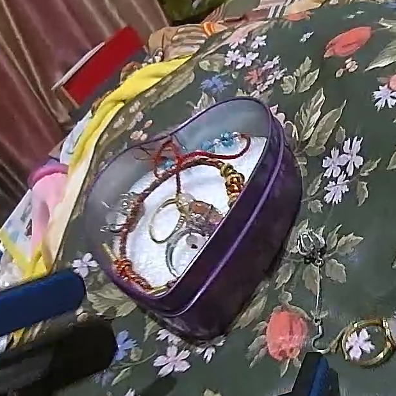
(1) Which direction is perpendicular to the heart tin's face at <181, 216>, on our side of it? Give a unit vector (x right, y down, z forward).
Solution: (-0.54, -0.63, -0.56)
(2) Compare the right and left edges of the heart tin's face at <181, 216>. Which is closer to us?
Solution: Right
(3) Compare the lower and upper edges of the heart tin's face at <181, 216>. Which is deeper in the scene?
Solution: Upper
